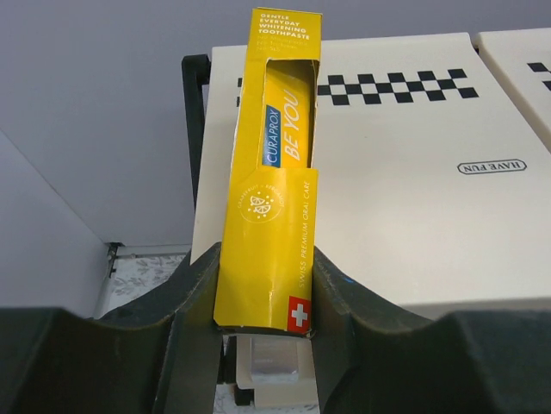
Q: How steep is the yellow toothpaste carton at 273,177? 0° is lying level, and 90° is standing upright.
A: 7°
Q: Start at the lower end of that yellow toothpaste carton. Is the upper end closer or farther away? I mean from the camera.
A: farther away
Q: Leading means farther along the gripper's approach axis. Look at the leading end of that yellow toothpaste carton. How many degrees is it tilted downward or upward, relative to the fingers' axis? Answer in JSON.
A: {"direction": "up", "degrees": 12}
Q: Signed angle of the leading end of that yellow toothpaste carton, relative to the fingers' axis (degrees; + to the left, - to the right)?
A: -3
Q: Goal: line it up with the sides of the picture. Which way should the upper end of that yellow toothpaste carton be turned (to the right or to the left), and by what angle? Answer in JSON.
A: {"turn": "left", "degrees": 3}
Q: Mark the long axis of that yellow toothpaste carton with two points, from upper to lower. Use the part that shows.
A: 282,10 and 264,332
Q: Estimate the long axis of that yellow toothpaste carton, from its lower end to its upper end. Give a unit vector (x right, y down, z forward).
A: [0.04, -0.88, 0.47]
